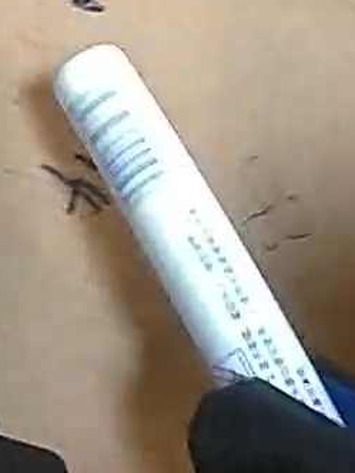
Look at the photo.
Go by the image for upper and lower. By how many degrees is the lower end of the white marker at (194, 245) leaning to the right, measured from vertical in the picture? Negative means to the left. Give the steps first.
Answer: Ends: lower (309, 437); upper (71, 57)
Result: 32
